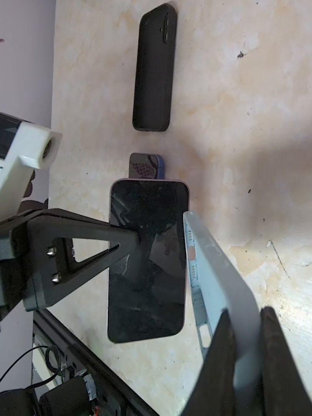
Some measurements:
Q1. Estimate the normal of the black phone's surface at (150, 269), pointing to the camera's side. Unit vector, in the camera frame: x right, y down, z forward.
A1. (-0.11, 0.15, -0.98)

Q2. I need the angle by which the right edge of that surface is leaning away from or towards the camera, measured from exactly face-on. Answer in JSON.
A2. {"direction": "towards", "degrees": 7}

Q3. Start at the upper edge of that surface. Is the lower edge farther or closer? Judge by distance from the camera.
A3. farther

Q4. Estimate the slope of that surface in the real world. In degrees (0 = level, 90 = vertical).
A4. 49°

